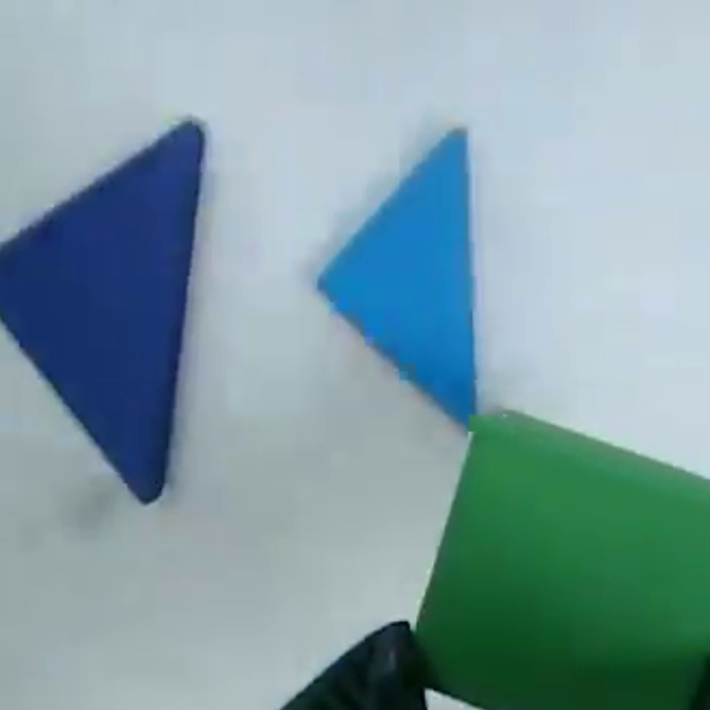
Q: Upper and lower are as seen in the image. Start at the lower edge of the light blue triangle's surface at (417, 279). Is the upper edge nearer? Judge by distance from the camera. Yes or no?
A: Yes
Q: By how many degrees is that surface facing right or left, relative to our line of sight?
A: 8 degrees left
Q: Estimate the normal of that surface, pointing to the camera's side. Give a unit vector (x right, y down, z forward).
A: (-0.19, 0.30, -0.93)
